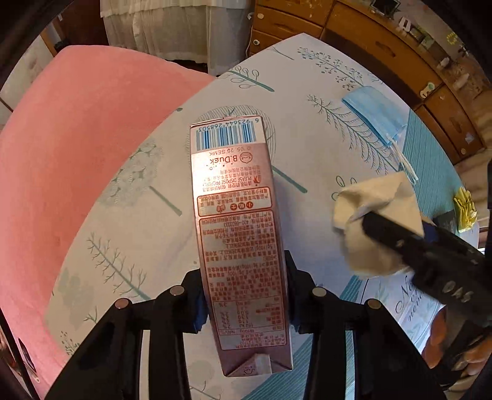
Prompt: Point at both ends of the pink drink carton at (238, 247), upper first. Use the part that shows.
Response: (222, 117) and (257, 374)

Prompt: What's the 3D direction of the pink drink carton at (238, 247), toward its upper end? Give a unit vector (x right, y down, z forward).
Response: (-0.13, -0.99, 0.08)

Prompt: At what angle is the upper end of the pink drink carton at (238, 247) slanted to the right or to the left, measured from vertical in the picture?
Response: left by 8°

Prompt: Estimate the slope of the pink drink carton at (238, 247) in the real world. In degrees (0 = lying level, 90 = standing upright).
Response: 9°

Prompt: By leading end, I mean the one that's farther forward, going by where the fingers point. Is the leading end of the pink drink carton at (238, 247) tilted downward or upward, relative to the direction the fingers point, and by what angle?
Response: up by 72°

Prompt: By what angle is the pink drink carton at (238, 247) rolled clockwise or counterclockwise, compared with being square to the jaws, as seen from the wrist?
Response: CCW by 8°

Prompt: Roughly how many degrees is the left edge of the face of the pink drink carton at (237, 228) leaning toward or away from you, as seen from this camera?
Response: away by 8°

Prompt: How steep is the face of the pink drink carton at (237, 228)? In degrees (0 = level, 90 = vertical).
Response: 14°

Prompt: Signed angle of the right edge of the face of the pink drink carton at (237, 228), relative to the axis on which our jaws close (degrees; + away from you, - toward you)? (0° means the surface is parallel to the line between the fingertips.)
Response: -6

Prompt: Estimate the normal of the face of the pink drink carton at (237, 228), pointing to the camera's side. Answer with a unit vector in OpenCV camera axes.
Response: (-0.09, -0.06, -0.99)

